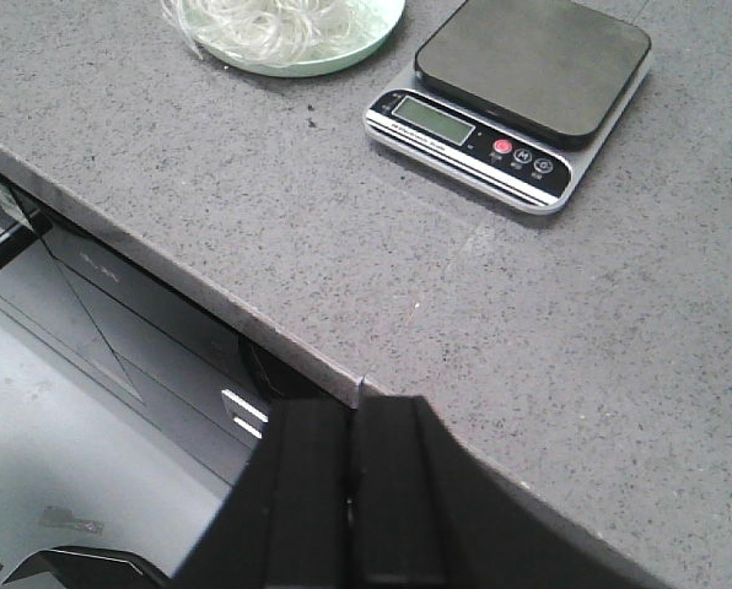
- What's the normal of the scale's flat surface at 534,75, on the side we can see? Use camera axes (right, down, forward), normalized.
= [0.07, -0.52, -0.85]
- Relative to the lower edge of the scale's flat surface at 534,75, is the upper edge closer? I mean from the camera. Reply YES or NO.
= NO
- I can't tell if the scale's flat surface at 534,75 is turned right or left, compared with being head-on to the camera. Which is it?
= right
